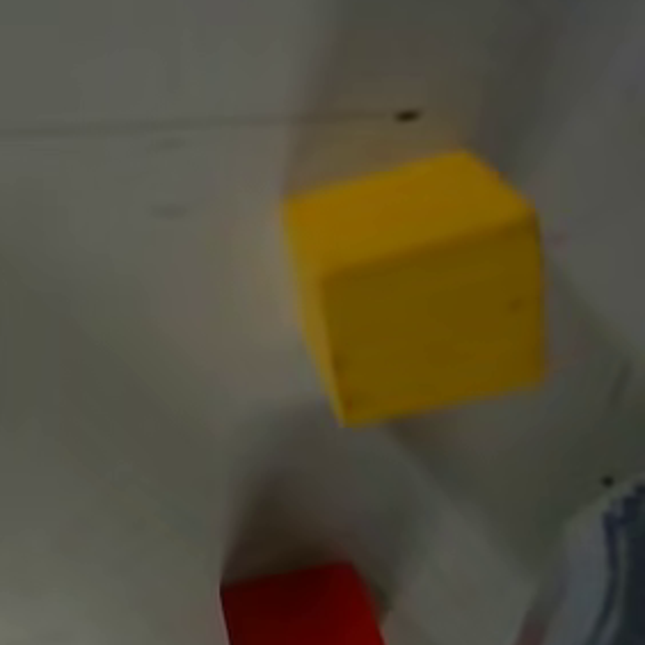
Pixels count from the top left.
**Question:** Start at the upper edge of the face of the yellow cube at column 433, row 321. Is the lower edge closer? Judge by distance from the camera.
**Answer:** No

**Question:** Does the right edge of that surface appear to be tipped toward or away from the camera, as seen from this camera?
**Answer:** Away from the camera

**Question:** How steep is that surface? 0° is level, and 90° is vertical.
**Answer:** 3°

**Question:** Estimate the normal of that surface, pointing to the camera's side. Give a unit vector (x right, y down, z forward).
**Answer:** (0.20, 0.43, -0.88)

